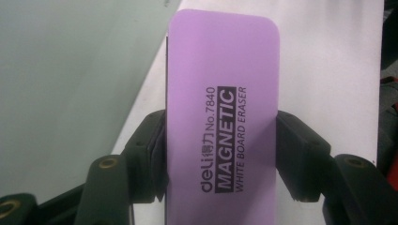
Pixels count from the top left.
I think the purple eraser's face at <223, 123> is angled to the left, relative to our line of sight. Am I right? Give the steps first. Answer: Normal (right, down, forward): x=0.17, y=-0.02, z=-0.98
Result: no
